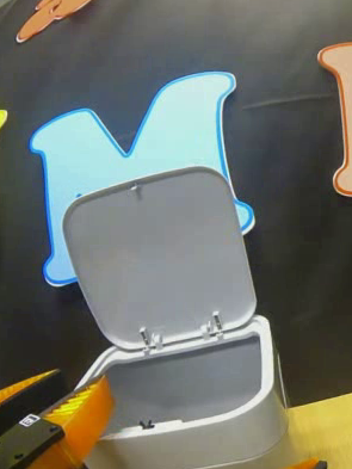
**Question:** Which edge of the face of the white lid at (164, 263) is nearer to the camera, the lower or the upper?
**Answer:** Upper

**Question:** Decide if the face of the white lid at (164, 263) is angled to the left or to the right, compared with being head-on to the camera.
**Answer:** Left

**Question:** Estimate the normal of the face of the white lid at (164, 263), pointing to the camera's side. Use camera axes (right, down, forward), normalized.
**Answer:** [-0.18, 0.23, -0.96]

